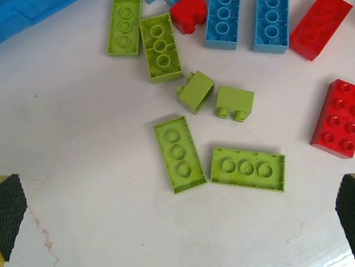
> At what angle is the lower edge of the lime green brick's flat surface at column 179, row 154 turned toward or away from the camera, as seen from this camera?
Toward by 5°.
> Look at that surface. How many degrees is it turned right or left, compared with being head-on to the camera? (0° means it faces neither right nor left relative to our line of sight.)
Left by 3°.
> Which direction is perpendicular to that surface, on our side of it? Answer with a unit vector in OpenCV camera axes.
x=-0.05, y=-0.14, z=-0.99
